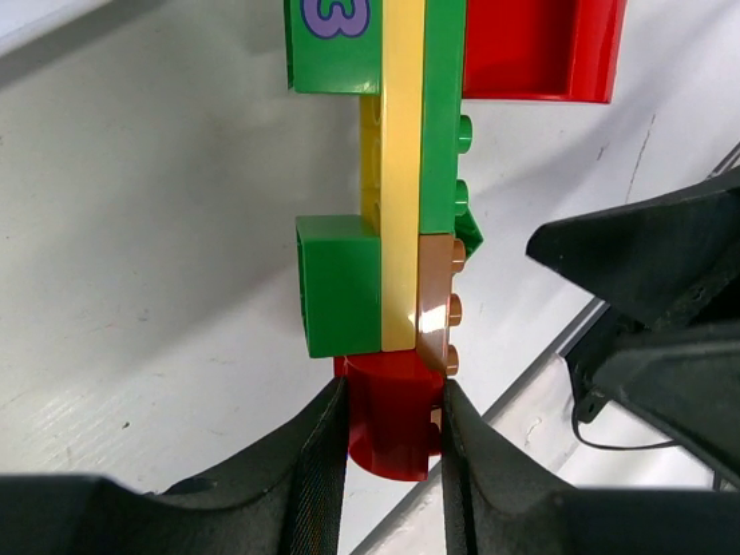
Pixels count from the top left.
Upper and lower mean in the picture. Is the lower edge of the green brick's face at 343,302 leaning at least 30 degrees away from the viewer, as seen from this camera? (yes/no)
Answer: No.
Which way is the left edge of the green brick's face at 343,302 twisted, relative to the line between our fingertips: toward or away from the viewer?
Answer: Toward.
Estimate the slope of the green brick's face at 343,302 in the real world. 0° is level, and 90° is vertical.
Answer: 32 degrees.
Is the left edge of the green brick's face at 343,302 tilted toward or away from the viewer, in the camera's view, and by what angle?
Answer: 1 degree toward.
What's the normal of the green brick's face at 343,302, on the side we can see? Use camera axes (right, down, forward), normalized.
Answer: x=0.06, y=0.25, z=-0.97
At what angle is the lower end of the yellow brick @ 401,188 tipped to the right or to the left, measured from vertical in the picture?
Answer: 0 degrees.
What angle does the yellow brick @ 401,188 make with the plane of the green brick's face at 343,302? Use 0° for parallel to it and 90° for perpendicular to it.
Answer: 4 degrees.
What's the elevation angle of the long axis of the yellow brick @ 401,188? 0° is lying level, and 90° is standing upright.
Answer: 1 degree.
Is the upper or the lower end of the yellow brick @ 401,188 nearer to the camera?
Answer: Upper.
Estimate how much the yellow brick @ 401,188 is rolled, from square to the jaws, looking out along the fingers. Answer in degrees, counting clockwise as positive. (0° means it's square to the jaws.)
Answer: 0
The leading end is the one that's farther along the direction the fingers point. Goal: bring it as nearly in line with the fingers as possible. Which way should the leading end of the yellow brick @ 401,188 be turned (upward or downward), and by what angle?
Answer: Turn it 63 degrees down.
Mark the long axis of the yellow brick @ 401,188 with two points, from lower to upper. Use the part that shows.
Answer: 400,351 and 401,0
